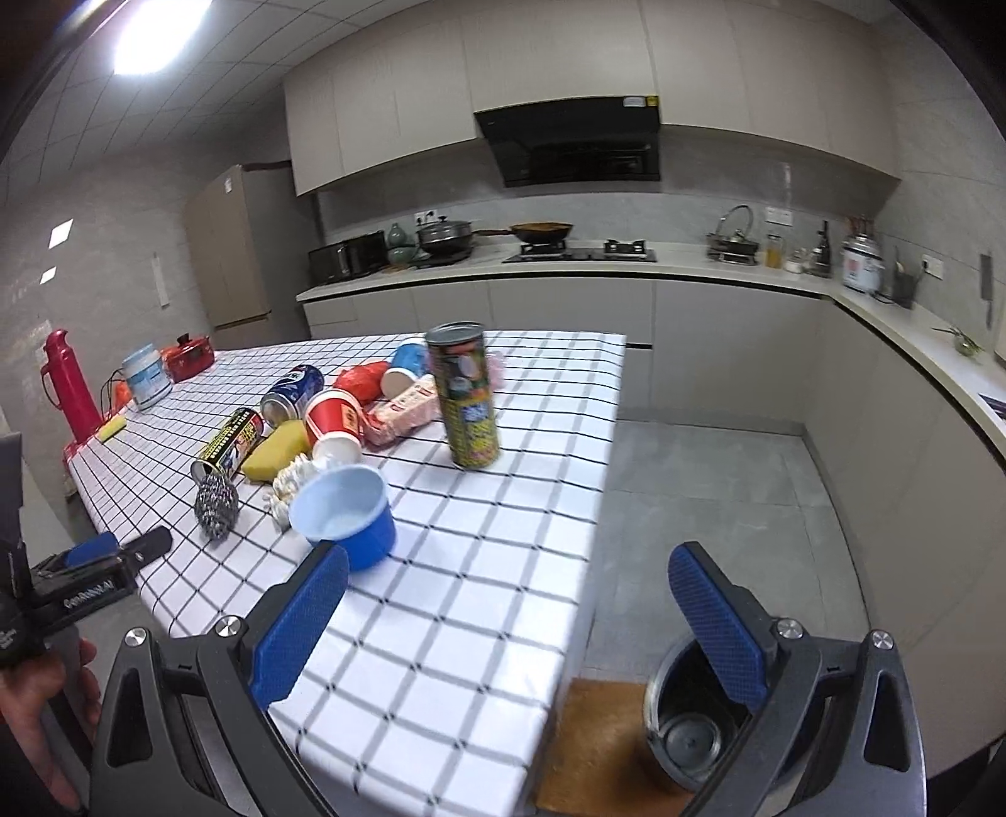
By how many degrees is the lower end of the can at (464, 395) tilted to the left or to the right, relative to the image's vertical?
11° right
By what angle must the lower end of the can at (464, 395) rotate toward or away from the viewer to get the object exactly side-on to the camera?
Turn it 27° toward the viewer
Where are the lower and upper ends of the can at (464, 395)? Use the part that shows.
(479, 467) and (450, 323)
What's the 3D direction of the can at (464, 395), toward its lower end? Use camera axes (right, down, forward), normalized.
x=0.13, y=0.87, z=0.48
